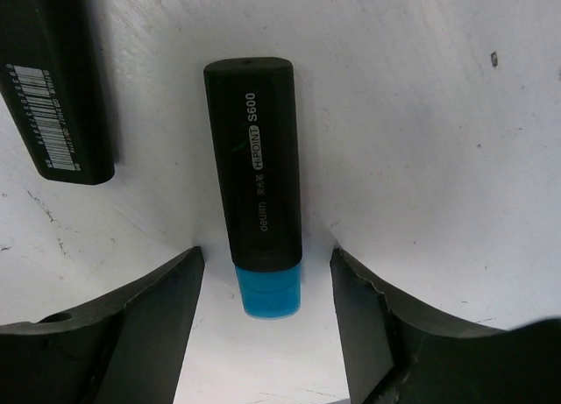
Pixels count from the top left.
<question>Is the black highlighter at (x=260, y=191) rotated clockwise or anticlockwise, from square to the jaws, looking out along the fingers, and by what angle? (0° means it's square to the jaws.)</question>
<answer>3° anticlockwise.</answer>
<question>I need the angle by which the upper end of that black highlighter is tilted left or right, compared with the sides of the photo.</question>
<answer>5° left.</answer>
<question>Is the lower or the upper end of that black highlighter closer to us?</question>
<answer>Upper.</answer>
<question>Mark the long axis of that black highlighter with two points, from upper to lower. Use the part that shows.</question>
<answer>(x=248, y=58) and (x=271, y=318)</answer>
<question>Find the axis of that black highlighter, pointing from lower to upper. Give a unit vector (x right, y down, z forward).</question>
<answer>(-0.04, -0.81, -0.58)</answer>
